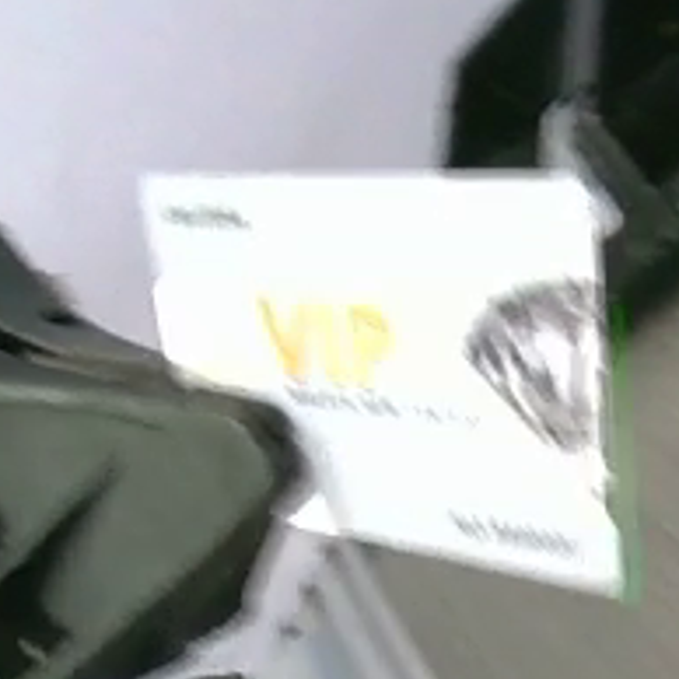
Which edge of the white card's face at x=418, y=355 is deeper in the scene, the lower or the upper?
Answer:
The lower edge
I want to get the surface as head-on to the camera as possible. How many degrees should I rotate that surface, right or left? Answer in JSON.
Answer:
{"turn": "right", "degrees": 43}
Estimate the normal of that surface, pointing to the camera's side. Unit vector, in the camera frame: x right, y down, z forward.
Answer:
[-0.70, 0.27, -0.67]
